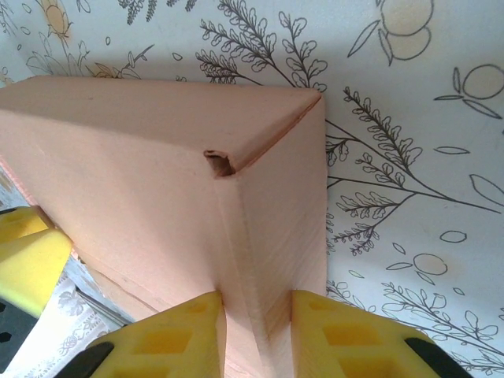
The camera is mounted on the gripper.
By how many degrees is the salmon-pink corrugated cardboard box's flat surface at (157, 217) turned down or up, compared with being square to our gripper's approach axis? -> 16° down
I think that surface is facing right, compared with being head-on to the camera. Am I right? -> nope
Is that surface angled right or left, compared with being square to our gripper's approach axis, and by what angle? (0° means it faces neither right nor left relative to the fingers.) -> 36° left
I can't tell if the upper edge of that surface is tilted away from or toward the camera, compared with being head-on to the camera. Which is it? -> toward
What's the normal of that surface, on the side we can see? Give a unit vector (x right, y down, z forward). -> x=-0.57, y=0.54, z=-0.62
